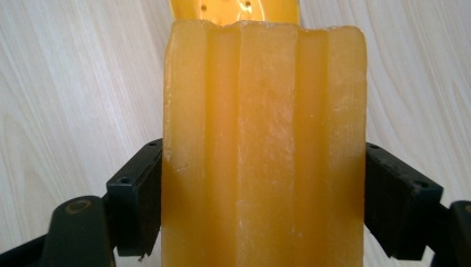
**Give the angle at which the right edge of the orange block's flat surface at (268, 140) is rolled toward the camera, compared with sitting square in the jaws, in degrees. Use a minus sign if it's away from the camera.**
0

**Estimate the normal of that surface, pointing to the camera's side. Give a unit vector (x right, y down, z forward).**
x=0.01, y=-0.01, z=-1.00

